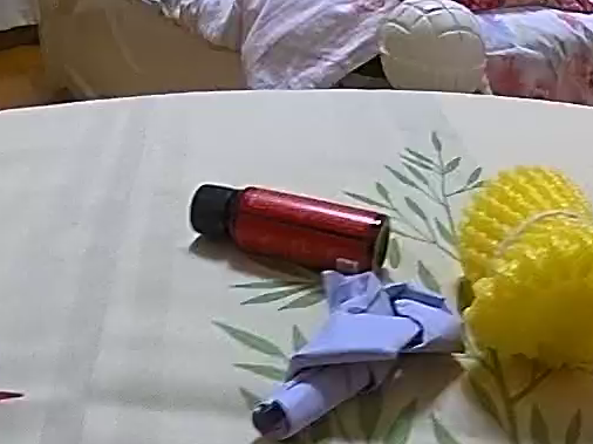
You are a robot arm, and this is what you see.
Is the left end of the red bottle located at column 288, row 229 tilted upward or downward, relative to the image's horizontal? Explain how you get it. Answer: Ends: left column 189, row 211; right column 387, row 250
Result: up
